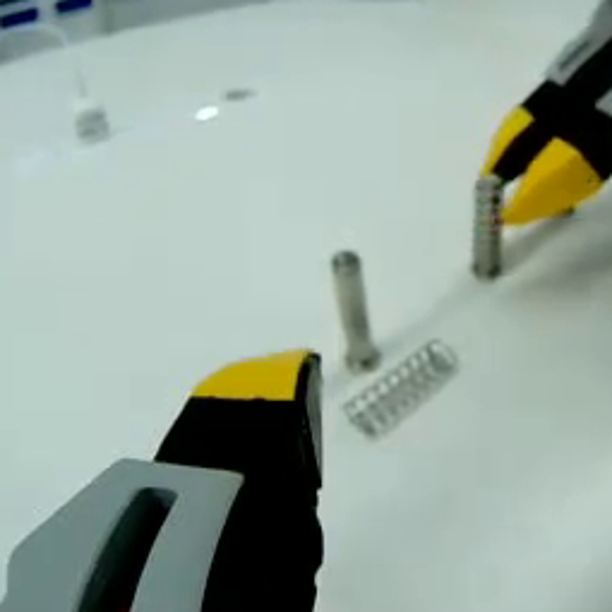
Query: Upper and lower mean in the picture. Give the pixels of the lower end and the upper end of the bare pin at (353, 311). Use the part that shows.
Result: (363, 372) and (344, 250)
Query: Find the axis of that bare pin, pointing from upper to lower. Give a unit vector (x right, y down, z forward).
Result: x=0.15, y=0.72, z=0.68
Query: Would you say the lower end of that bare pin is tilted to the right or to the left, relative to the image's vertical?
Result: to the right
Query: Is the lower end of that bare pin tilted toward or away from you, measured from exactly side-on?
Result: away from me
